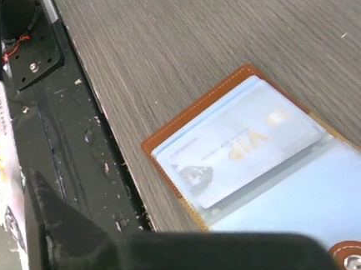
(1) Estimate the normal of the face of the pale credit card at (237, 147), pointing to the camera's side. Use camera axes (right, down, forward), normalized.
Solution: [-0.31, -0.34, -0.89]
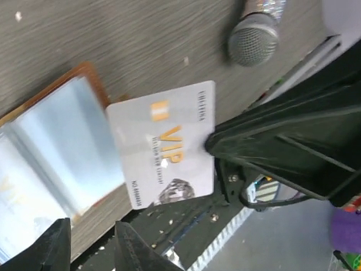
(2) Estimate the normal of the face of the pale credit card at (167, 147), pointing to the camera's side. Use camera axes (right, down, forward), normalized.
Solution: [0.23, 0.55, -0.80]
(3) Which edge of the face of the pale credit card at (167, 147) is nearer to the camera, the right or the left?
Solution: Left
